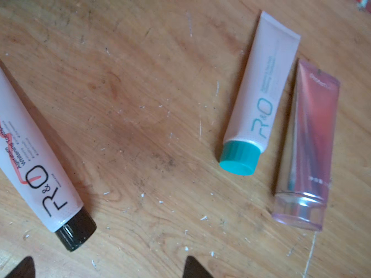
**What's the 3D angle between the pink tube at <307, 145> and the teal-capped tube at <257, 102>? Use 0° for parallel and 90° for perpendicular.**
4°

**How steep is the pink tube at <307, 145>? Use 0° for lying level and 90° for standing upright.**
11°

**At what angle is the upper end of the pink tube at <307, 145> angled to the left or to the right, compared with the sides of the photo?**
to the right by 6°

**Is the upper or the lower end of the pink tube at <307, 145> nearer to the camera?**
the lower end

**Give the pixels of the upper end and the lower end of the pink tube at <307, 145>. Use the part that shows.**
<316, 55> and <298, 227>

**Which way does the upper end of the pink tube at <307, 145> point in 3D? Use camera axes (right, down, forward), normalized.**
[0.24, -0.83, 0.50]

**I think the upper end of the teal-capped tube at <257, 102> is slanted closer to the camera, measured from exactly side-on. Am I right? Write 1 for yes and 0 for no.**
0

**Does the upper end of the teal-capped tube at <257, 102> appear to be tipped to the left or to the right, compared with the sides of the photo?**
to the right

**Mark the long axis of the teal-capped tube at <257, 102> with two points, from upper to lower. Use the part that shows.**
<286, 8> and <235, 174>

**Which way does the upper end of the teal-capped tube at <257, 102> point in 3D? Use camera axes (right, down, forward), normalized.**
[0.31, -0.82, 0.49]

